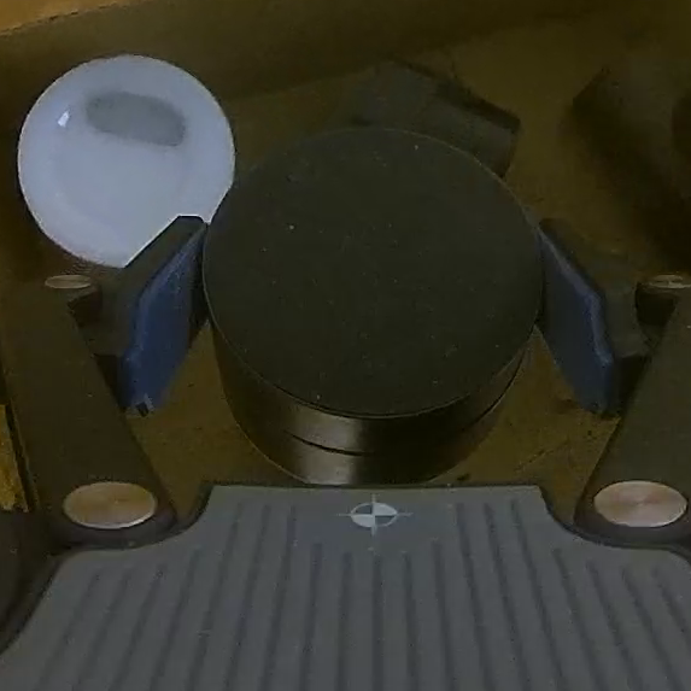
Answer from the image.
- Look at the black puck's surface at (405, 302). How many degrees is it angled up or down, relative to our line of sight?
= up by 27°
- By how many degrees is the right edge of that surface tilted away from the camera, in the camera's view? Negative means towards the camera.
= 6
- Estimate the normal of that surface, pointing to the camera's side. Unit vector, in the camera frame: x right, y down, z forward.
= x=0.04, y=-0.41, z=-0.91
